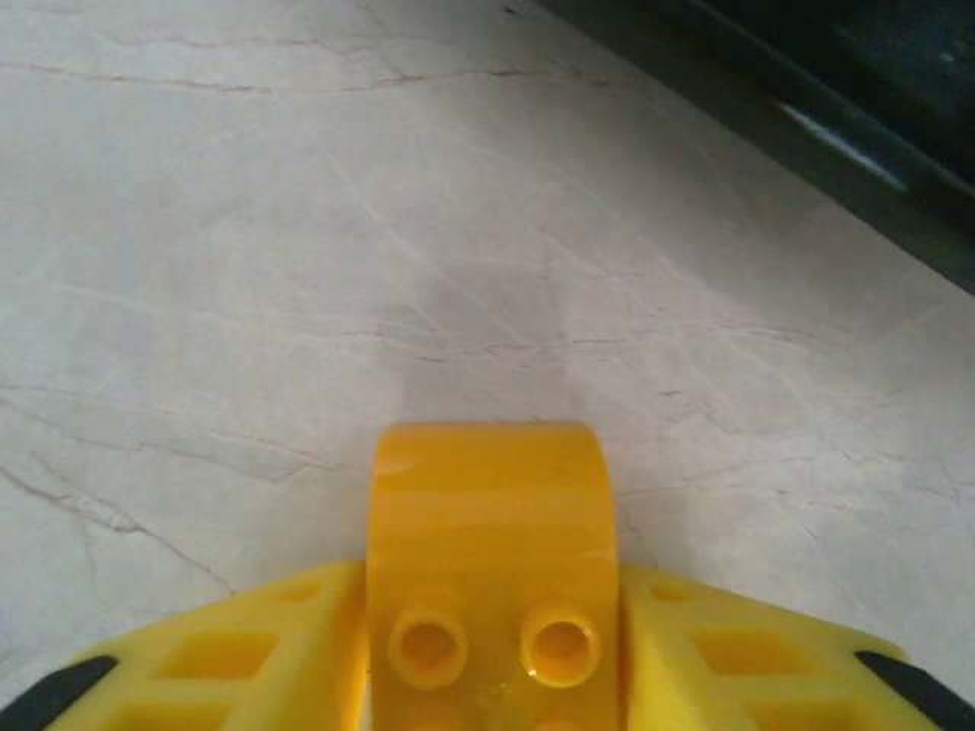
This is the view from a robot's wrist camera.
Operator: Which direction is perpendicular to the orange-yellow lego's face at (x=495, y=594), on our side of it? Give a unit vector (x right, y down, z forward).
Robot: [0.03, -0.02, -1.00]
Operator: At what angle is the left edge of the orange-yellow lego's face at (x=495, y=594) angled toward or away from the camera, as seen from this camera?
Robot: Toward the camera by 3 deg
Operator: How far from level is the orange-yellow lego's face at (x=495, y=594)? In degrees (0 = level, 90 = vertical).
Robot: 4 deg
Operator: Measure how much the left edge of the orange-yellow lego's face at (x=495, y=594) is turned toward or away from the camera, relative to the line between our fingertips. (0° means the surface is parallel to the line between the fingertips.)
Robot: Toward the camera by 1 deg
